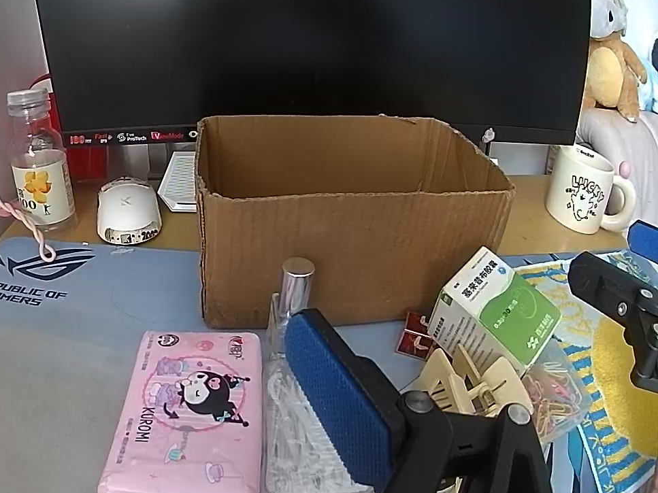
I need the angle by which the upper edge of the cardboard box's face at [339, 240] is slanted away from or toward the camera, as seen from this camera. 36° toward.
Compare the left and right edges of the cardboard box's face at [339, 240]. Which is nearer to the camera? Left.
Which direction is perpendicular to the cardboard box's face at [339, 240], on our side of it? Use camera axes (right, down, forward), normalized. [0.19, 0.58, -0.79]
